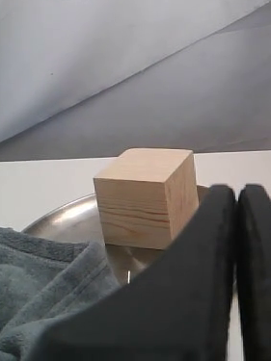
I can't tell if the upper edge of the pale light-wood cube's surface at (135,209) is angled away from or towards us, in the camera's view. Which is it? towards
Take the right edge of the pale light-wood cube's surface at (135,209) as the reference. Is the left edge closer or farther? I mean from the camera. farther
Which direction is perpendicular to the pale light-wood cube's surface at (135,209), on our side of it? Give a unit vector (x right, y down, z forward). x=-0.45, y=0.46, z=-0.77
